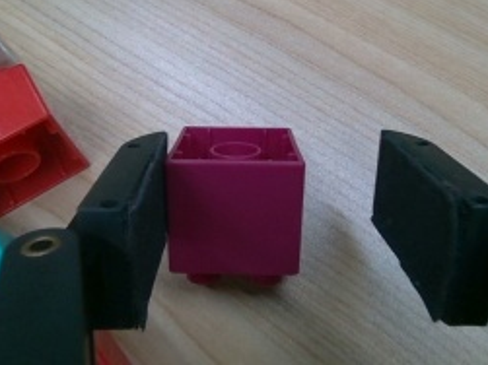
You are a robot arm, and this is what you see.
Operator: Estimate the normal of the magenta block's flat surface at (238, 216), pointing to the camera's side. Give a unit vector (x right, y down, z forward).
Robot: x=-0.12, y=0.31, z=-0.94
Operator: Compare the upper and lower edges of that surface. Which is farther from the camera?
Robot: Lower
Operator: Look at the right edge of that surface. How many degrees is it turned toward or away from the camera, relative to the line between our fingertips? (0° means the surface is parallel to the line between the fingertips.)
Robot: Toward by 8°
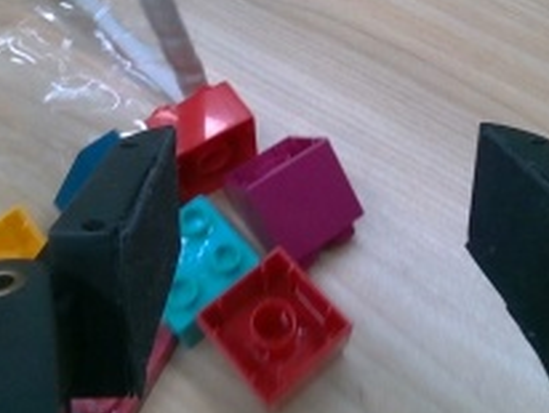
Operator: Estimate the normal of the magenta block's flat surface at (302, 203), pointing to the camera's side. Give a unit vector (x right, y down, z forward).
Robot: x=0.39, y=0.15, z=-0.91
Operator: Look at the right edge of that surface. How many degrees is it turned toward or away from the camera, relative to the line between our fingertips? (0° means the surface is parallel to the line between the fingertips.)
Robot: Away by 23°
